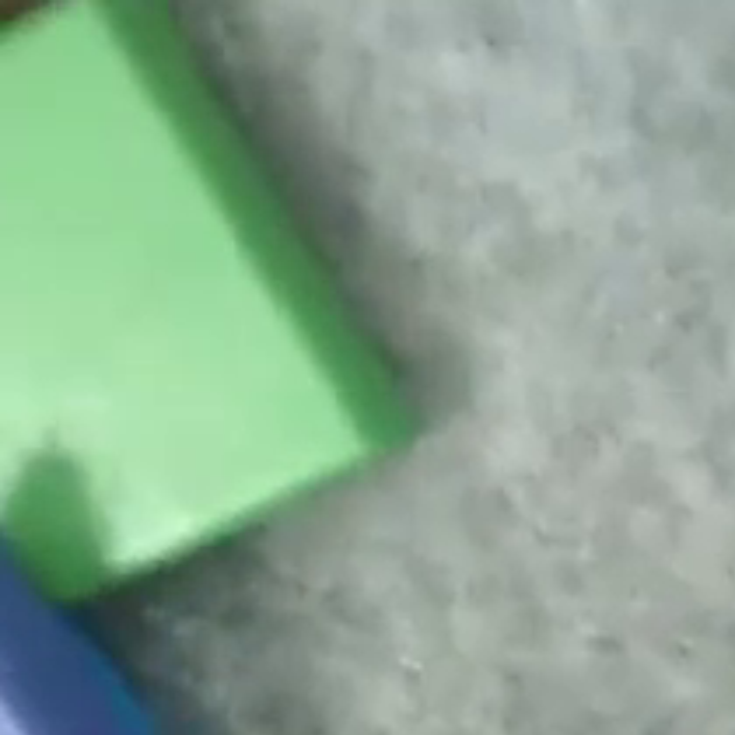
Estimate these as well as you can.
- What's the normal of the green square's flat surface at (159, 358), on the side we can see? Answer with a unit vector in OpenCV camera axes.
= x=-0.42, y=0.04, z=-0.91
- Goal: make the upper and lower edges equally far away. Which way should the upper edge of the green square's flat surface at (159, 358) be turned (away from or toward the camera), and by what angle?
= turn it 3° away from the camera
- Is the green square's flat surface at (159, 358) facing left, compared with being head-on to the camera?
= yes
